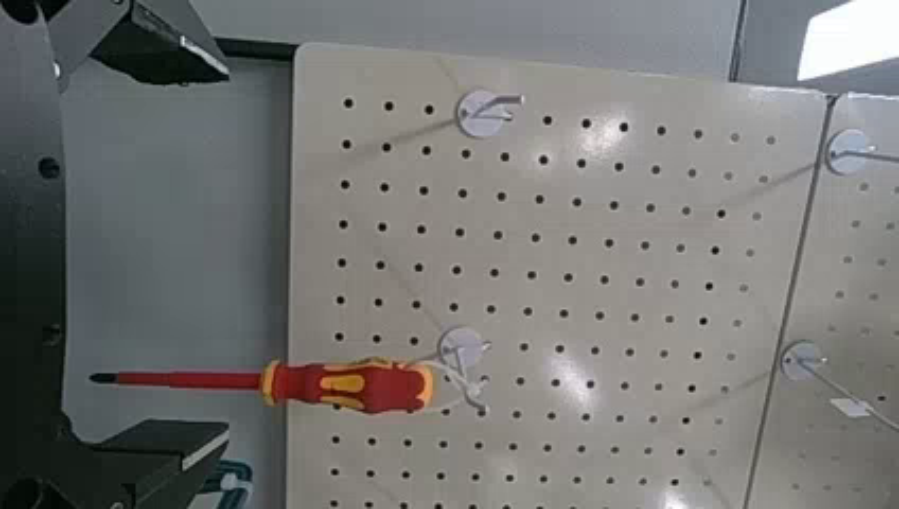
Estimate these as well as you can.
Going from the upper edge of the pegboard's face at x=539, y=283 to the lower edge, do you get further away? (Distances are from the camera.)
Yep.
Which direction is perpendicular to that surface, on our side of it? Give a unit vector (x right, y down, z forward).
x=0.05, y=0.16, z=-0.99
